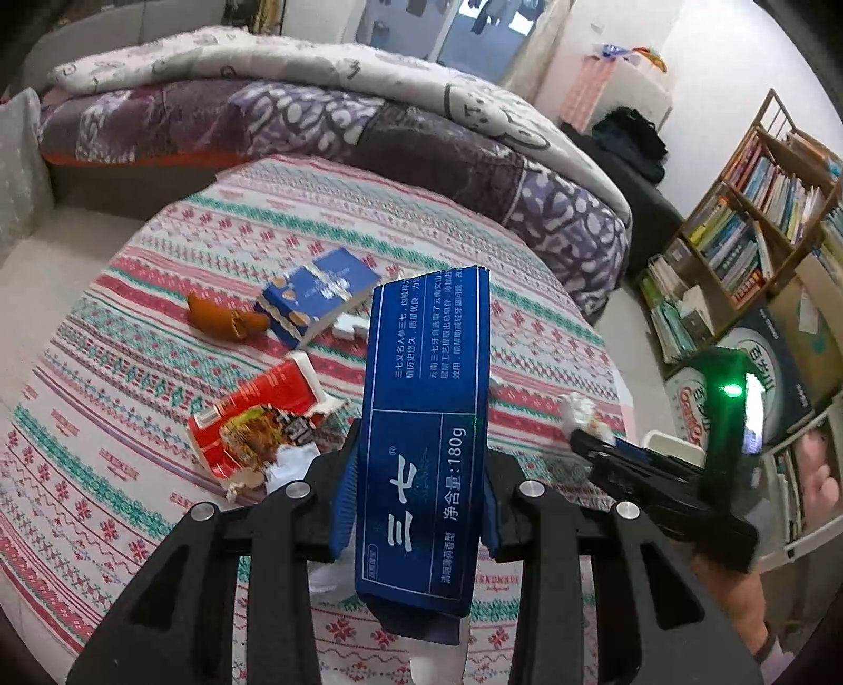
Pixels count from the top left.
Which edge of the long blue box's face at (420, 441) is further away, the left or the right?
The left edge

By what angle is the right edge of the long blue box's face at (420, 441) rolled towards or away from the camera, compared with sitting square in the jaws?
Towards the camera by 24°

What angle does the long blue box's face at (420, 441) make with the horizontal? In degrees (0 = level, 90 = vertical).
45°

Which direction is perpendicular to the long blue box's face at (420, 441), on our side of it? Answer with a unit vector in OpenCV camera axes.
(-0.37, -0.26, -0.89)

